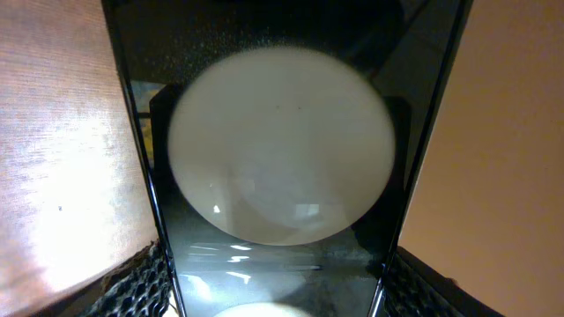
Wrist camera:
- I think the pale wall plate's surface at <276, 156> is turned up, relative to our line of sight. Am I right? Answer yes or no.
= No
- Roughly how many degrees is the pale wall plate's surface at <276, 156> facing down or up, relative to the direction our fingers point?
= Up by 2 deg
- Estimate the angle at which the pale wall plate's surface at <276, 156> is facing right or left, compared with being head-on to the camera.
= Left by 2 deg
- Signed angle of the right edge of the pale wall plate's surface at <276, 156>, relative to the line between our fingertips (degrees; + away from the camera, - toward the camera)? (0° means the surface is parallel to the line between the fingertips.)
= -1
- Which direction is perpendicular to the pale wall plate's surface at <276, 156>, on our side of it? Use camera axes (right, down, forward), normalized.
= [-0.02, 0.40, -0.92]
